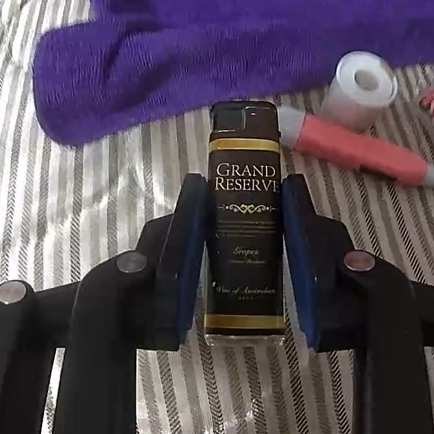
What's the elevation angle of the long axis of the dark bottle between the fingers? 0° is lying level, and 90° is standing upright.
2 degrees
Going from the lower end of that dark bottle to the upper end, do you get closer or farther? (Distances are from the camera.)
farther
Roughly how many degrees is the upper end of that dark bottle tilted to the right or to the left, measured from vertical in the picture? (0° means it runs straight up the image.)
0 degrees
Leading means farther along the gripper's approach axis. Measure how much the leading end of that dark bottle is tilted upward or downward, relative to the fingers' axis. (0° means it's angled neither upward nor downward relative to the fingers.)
upward by 42 degrees
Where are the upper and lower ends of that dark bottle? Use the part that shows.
(243, 100) and (245, 338)
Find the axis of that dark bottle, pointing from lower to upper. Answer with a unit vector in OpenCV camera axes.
(0.02, -0.97, 0.23)
